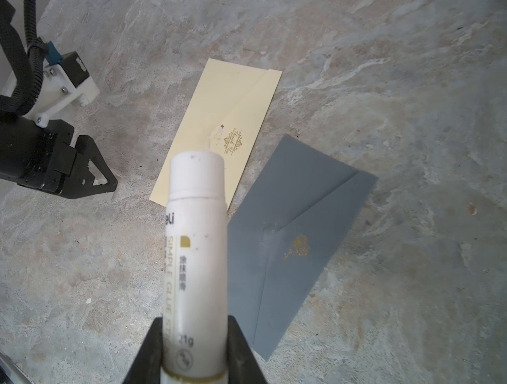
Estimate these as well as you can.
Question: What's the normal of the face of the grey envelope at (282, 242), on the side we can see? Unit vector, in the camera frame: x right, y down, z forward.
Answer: (0.00, -0.29, -0.96)

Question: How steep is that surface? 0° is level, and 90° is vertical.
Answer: 1°

